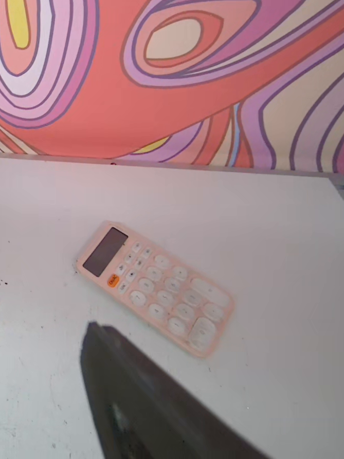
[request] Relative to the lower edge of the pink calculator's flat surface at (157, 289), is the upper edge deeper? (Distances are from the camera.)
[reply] Yes
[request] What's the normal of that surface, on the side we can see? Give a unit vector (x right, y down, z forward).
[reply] [0.29, -0.60, -0.75]
